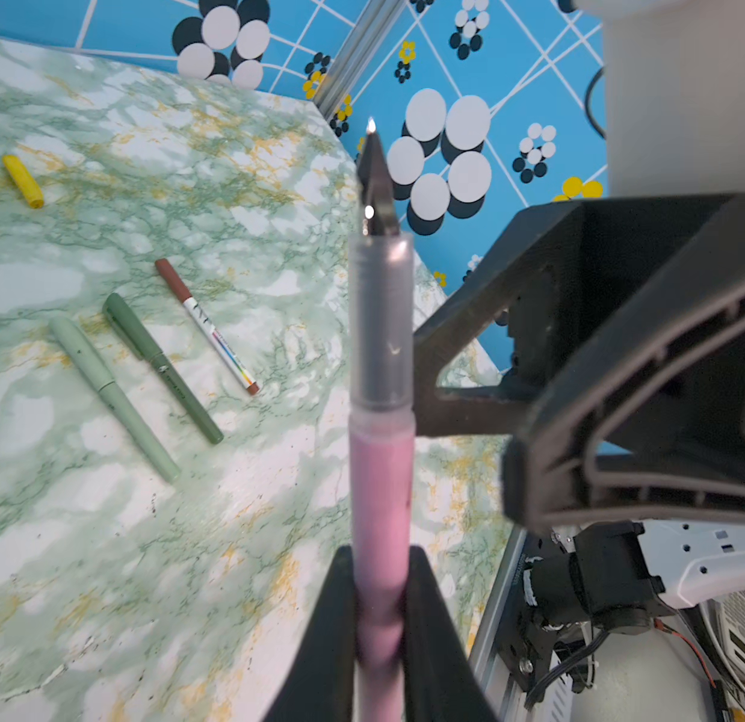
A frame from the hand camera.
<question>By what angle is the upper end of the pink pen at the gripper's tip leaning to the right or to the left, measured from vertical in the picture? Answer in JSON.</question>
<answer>{"direction": "left", "degrees": 1}</answer>
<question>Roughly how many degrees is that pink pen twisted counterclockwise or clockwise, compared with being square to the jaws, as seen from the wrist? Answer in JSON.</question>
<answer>{"direction": "CCW", "degrees": 1}</answer>
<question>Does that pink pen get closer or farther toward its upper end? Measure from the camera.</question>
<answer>closer</answer>
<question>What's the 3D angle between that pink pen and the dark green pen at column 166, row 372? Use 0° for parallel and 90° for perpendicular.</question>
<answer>41 degrees</answer>
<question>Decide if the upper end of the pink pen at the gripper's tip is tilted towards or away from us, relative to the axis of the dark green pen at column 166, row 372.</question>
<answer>towards</answer>
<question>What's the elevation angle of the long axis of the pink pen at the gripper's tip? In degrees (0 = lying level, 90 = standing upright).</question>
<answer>39 degrees</answer>
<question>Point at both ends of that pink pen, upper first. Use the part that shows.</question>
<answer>column 377, row 119 and column 385, row 721</answer>
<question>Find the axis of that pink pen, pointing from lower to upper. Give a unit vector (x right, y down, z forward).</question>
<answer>(-0.02, -0.94, -0.33)</answer>
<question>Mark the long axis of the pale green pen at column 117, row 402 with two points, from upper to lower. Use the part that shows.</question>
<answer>column 55, row 317 and column 174, row 480</answer>
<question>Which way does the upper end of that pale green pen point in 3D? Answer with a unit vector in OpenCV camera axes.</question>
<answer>(-0.60, -0.79, -0.07)</answer>
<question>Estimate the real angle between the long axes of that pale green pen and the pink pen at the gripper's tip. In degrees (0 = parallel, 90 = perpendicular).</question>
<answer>38 degrees</answer>
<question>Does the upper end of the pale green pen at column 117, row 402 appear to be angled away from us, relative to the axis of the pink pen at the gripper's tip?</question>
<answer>yes</answer>
